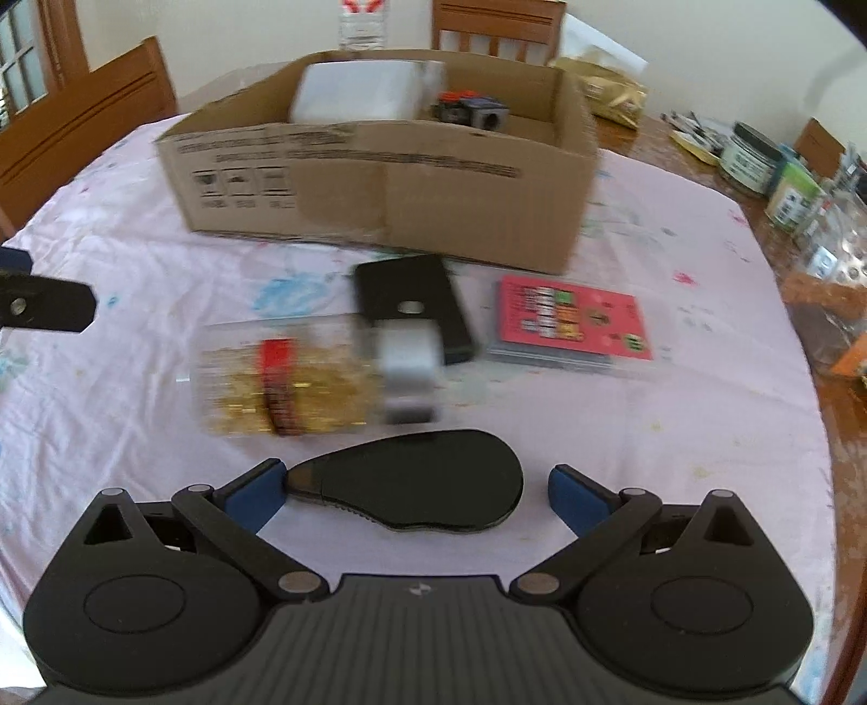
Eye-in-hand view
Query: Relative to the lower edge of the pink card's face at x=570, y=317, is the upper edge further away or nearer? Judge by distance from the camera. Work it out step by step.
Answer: Normal (right, down, forward): x=0.05, y=-0.59, z=-0.80
Result: further away
